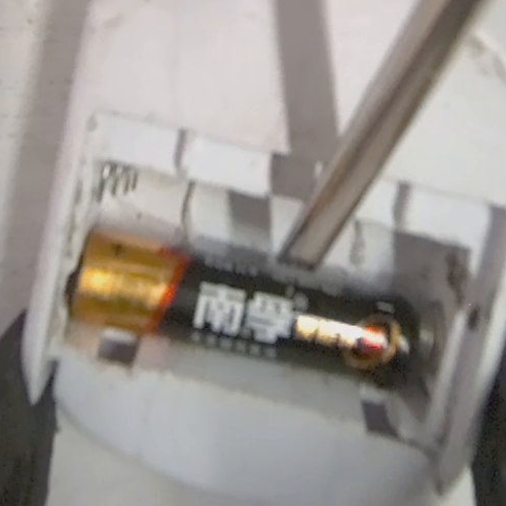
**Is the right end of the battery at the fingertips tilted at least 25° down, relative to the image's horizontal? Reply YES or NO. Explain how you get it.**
Ends: right (420, 354); left (72, 268)
Result: NO

